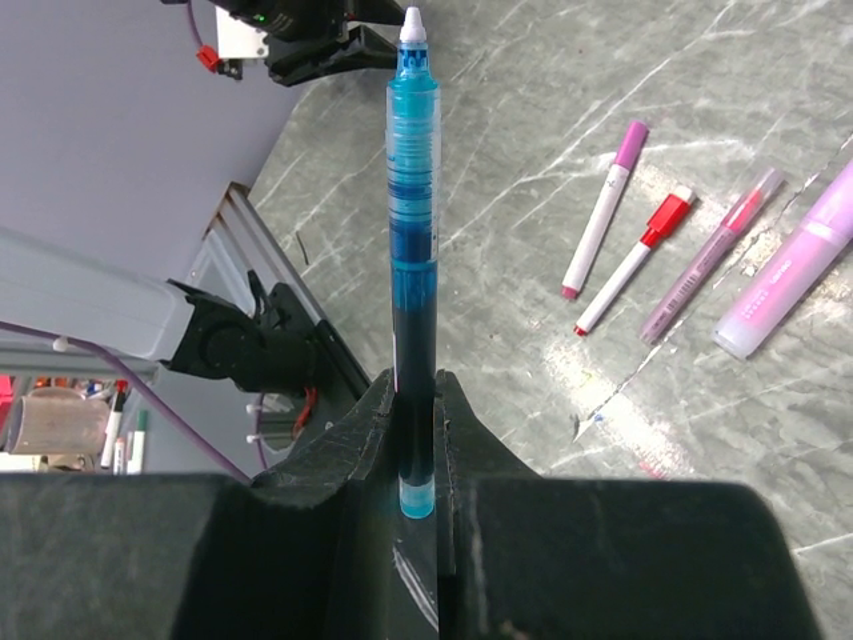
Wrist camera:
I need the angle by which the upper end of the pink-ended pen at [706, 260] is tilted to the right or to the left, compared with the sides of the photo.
right by 38°
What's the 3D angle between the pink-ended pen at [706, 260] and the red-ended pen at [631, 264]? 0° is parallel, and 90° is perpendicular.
3°
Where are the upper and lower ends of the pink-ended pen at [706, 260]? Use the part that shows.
[777, 170] and [643, 340]
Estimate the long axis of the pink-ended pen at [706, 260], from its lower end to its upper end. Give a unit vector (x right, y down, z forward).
(0.51, -0.80, -0.30)
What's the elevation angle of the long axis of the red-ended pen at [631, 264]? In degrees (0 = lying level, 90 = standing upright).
3°
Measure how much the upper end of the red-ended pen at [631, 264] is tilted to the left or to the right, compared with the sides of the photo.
right by 38°
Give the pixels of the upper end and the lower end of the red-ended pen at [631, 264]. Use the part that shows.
[690, 189] and [576, 333]
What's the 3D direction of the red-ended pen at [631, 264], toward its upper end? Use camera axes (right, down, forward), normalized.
(0.52, -0.78, -0.36)
